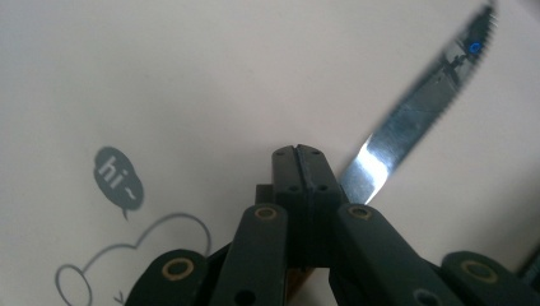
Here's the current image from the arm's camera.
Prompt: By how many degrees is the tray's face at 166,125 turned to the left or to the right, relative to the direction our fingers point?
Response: left by 8 degrees

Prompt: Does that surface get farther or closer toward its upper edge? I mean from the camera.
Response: farther

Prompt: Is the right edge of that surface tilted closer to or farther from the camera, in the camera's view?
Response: closer

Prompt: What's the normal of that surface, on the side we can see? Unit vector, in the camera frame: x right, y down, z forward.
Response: x=-0.12, y=-0.08, z=-0.99

